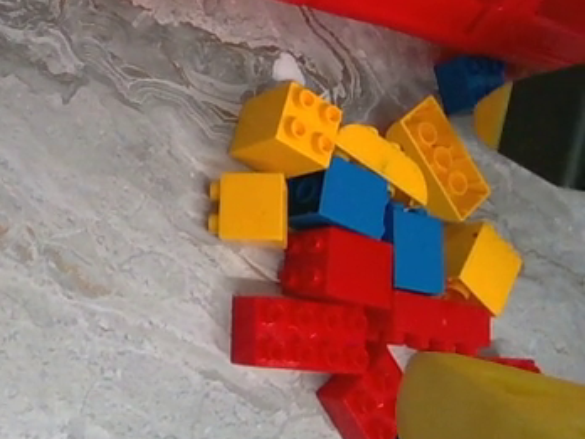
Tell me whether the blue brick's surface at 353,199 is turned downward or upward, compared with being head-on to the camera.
Upward.
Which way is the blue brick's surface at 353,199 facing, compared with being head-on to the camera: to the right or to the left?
To the right.
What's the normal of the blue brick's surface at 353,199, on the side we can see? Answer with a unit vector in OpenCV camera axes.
x=0.64, y=-0.12, z=-0.76
